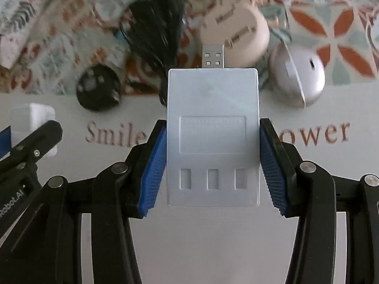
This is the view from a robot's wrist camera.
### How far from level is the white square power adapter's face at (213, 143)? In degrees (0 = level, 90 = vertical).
11°

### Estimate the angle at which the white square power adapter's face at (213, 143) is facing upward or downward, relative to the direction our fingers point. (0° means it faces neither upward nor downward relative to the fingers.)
up by 32°

